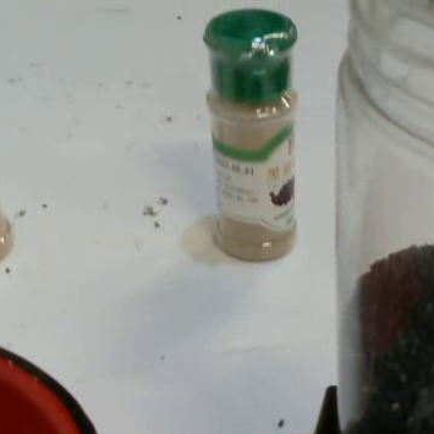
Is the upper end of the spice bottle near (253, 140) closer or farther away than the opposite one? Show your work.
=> Ends: upper (250, 10); lower (255, 259)
Axis, lower to upper (right, down, forward): x=-0.04, y=-0.81, z=-0.58
Result: Closer
